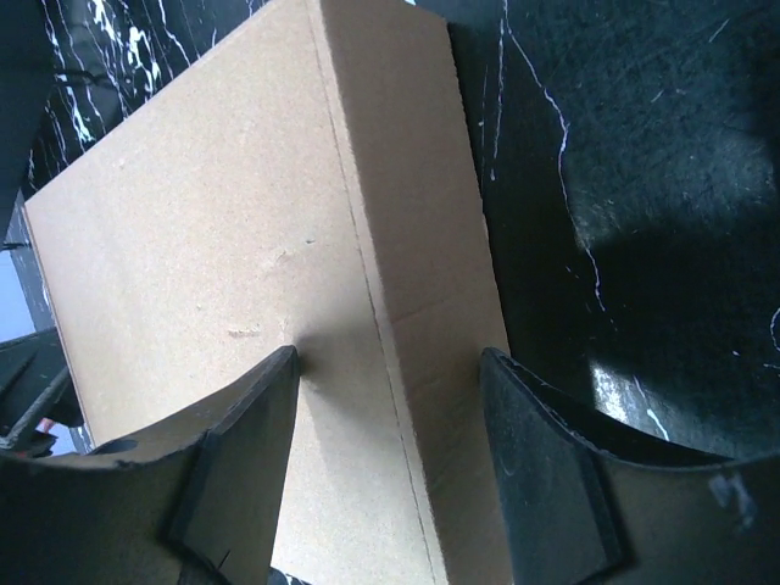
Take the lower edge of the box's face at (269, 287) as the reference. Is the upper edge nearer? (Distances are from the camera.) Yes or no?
yes

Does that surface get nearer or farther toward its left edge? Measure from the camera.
farther

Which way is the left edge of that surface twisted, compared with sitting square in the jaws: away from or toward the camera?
away

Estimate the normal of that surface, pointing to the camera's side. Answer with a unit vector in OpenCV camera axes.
(-0.61, 0.21, -0.77)

